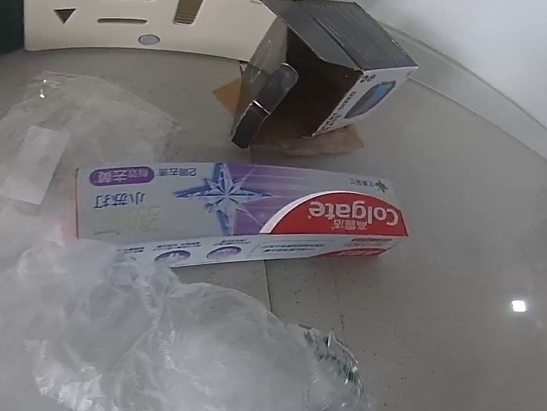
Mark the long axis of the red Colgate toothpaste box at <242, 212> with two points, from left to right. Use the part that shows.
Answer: <75, 221> and <408, 222>
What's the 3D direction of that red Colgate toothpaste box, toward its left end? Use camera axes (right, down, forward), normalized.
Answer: [-0.88, -0.04, -0.47]
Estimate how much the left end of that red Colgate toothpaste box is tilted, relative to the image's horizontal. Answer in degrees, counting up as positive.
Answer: 0
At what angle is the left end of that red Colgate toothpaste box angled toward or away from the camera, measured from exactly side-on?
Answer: toward by 29°
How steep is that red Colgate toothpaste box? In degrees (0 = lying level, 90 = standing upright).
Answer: 2°
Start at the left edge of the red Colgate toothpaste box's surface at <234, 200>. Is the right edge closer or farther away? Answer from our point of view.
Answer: farther away
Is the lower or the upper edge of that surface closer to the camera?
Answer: lower
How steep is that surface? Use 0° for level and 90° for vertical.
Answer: 2°
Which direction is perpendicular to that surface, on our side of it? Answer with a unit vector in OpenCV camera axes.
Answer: [0.42, -0.47, -0.78]
